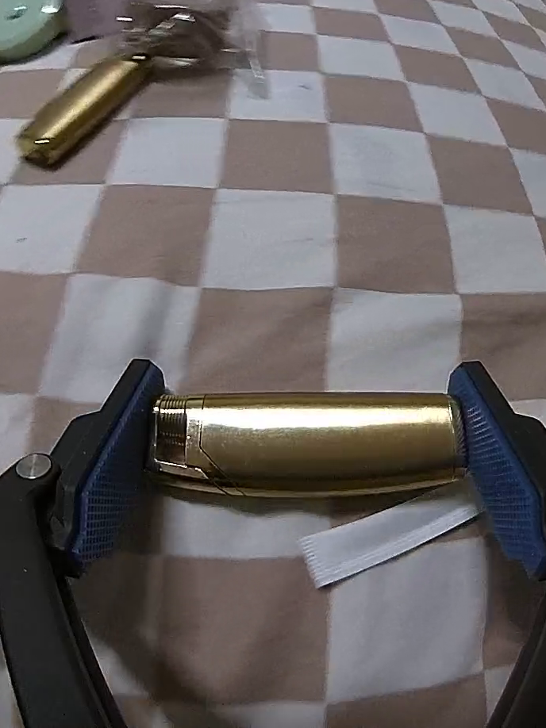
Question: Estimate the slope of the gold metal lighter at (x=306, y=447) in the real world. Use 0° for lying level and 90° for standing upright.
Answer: 5 degrees

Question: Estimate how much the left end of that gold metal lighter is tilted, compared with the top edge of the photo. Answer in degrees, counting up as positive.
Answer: -1

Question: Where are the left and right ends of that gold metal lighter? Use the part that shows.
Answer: (x=149, y=443) and (x=463, y=438)

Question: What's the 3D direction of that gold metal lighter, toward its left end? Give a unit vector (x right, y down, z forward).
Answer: (-1.00, 0.00, 0.02)

